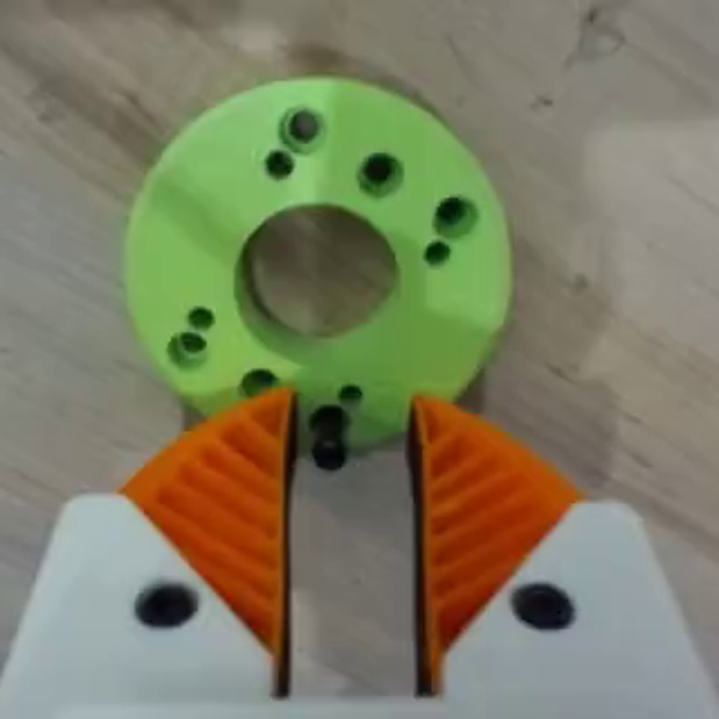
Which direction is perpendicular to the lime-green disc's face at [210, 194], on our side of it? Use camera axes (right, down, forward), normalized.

(0.02, 0.37, -0.93)

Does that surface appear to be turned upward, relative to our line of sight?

no

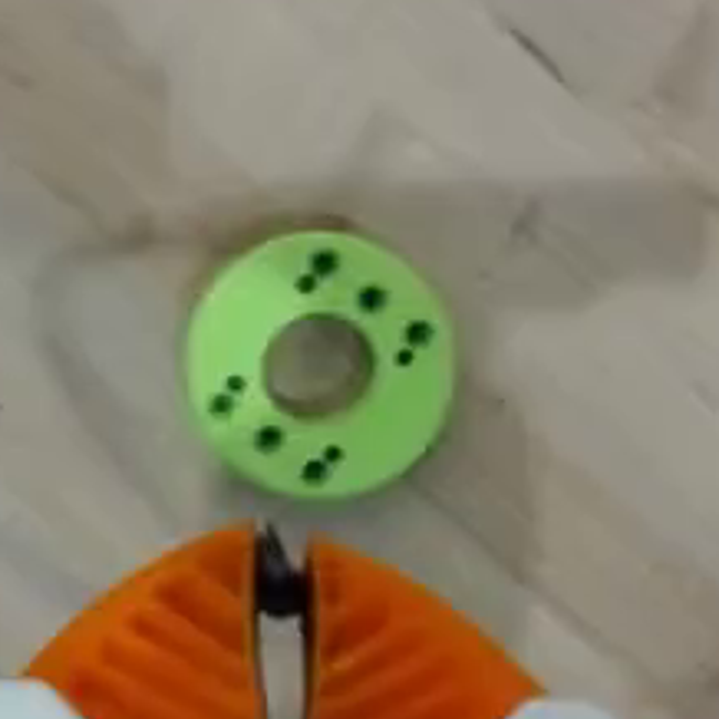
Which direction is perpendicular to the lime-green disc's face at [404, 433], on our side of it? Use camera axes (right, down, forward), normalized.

(0.09, 0.13, -0.99)

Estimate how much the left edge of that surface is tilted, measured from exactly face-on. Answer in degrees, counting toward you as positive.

8

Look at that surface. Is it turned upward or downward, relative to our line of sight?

downward

